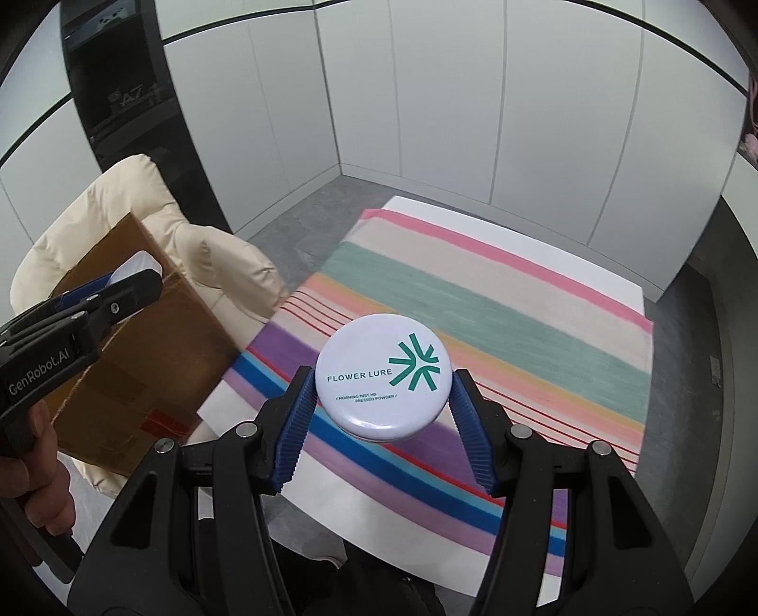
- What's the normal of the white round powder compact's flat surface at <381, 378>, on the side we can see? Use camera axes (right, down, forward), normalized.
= x=-0.06, y=-0.55, z=-0.83
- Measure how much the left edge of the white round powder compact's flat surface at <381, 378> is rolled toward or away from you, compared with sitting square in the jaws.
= 3° away from me
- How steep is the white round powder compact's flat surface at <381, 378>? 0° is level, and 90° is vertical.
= 3°
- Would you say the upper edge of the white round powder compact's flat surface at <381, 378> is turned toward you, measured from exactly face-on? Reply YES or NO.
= NO
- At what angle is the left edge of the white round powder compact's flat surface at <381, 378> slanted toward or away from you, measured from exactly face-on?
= 3° away from me
